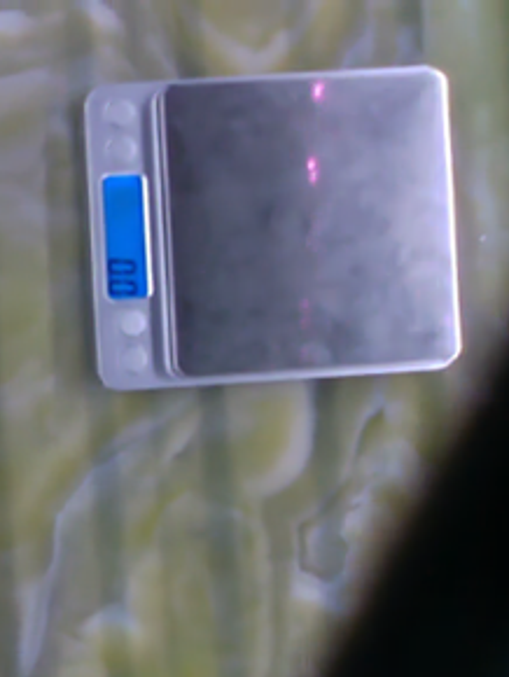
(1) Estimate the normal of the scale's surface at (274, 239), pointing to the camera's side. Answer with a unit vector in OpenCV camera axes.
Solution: [0.39, -0.06, -0.92]
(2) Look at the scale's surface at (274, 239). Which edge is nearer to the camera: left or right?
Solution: the left edge
